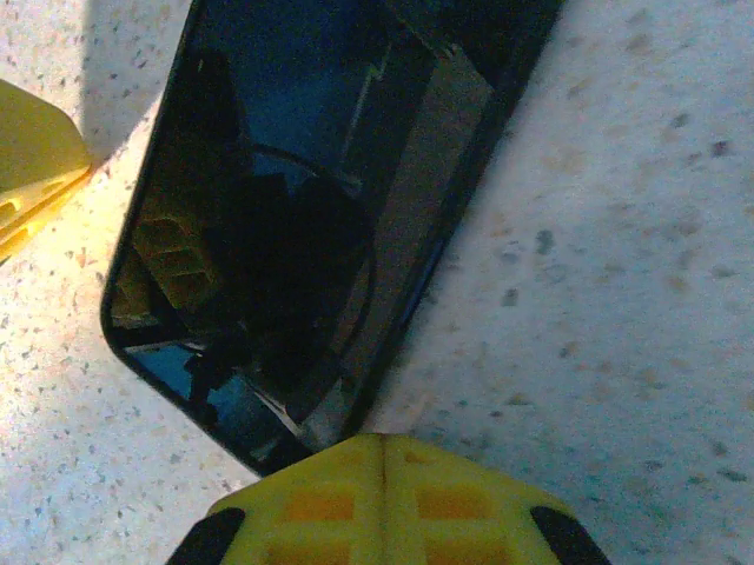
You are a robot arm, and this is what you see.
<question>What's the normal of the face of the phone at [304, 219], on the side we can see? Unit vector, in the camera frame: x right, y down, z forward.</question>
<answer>[-0.31, 0.09, -0.95]</answer>
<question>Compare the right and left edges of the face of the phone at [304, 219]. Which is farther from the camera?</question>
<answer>the left edge</answer>
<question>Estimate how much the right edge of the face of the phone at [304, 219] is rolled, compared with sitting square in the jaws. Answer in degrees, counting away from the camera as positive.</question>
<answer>-18</answer>
